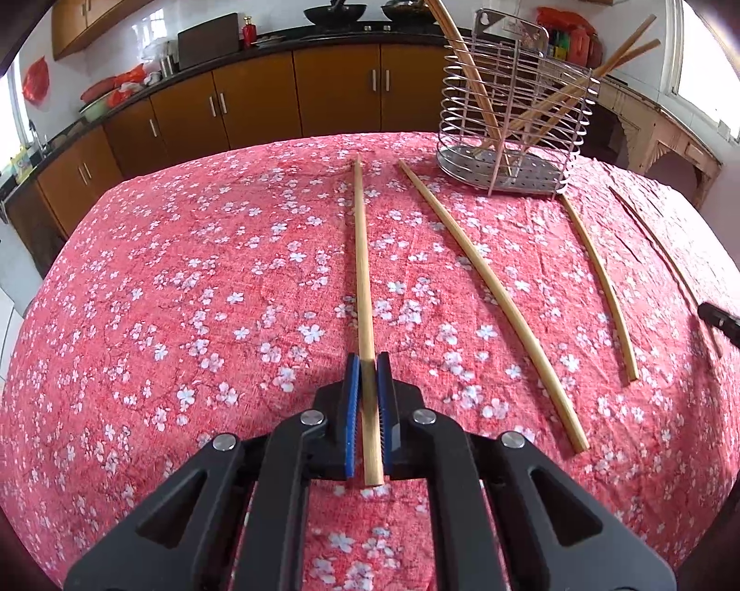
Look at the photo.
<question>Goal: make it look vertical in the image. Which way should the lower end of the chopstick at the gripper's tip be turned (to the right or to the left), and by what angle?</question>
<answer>turn it left by 3 degrees</answer>
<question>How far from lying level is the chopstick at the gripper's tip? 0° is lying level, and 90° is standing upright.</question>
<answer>0 degrees</answer>
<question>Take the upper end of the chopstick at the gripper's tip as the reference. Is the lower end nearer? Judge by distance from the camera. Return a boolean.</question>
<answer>true</answer>
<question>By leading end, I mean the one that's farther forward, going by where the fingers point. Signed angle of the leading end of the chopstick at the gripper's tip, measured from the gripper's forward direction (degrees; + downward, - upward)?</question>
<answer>-36</answer>
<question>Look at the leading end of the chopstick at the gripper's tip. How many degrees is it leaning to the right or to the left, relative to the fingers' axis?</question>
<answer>left by 3 degrees</answer>
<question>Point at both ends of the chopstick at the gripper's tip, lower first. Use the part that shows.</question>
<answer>x=374, y=486 and x=357, y=158</answer>
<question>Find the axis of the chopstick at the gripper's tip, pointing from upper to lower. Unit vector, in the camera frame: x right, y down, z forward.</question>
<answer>(0.05, 0.79, -0.61)</answer>
